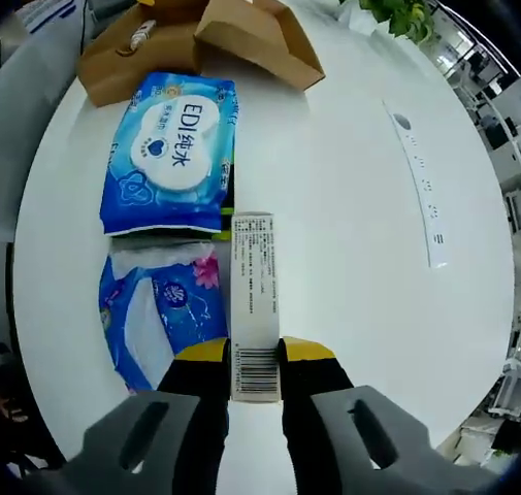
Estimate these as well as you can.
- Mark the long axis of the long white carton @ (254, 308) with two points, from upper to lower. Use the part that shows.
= (253, 212) and (256, 403)
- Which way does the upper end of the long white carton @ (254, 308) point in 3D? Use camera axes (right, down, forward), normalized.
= x=-0.02, y=-0.92, z=0.39
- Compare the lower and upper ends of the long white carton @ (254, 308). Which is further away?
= the upper end
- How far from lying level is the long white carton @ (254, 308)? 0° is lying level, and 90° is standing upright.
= 14°
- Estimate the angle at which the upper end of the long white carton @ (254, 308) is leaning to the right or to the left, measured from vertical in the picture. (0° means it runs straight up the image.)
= 1° to the left
